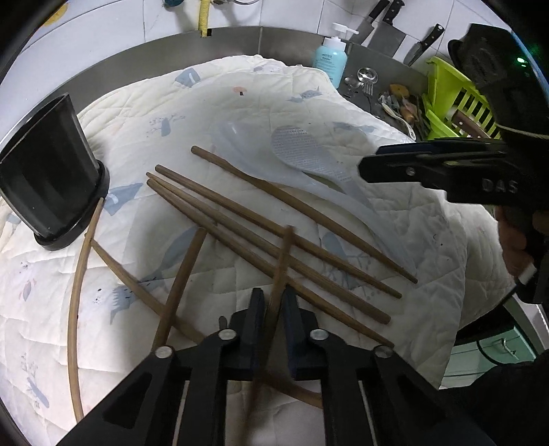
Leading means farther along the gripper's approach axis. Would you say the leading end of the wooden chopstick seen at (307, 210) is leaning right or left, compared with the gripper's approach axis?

left

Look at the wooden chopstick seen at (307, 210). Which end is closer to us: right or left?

right

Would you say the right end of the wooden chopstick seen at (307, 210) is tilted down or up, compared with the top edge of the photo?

down

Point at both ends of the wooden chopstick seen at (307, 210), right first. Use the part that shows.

(417, 282) and (191, 148)

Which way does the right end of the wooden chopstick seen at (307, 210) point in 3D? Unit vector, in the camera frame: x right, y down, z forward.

(0.83, 0.51, -0.25)

